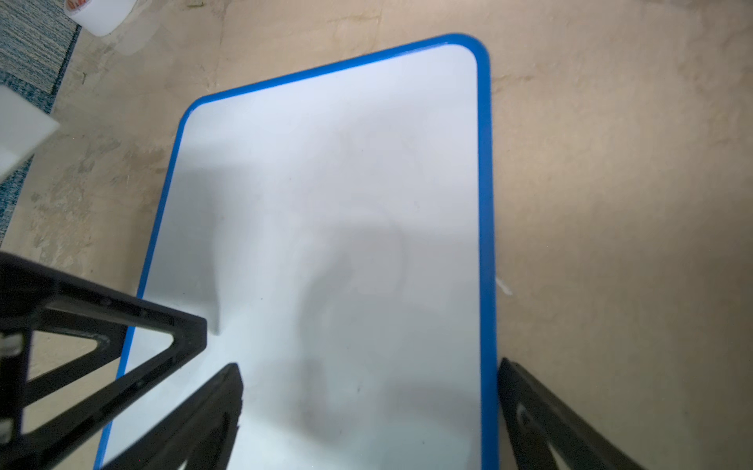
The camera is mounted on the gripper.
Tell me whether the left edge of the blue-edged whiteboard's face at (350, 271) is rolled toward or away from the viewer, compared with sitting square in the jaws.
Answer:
away
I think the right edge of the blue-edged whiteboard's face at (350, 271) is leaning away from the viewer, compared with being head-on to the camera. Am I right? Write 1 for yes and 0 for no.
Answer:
0
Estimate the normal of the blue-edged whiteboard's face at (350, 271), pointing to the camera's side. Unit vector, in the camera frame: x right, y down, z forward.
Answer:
(-0.32, -0.22, -0.92)
